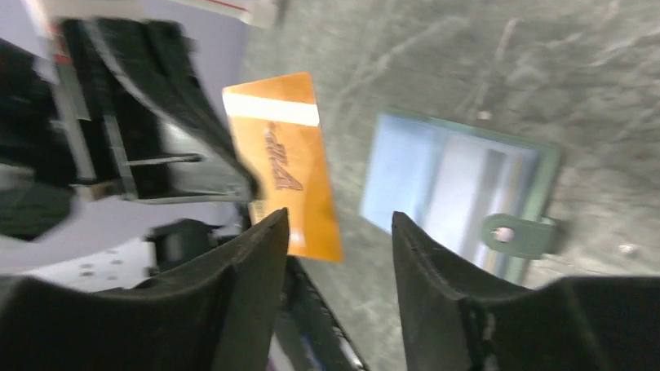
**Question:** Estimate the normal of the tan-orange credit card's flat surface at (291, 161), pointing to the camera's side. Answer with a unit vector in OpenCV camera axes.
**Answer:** (-0.57, 0.25, -0.78)

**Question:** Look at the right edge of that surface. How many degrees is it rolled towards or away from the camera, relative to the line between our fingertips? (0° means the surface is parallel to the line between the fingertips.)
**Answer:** 31° towards

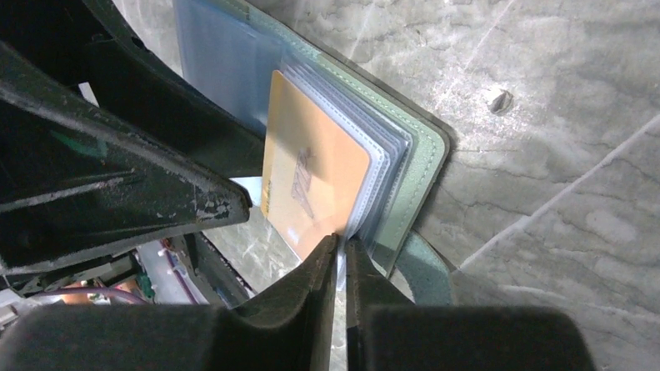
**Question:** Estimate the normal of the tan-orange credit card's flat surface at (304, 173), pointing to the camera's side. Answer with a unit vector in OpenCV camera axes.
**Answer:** (-0.75, 0.34, -0.57)

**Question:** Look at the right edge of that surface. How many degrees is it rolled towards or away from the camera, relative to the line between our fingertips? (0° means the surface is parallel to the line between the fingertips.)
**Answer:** 45° towards

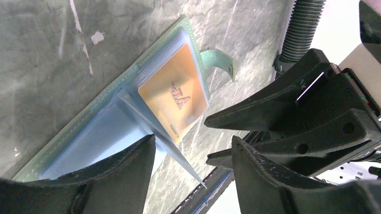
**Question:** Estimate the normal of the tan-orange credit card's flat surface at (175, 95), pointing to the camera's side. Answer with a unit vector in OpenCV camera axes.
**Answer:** (0.75, 0.39, -0.54)

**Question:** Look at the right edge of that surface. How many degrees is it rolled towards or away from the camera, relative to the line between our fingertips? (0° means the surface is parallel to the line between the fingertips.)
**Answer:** 51° away

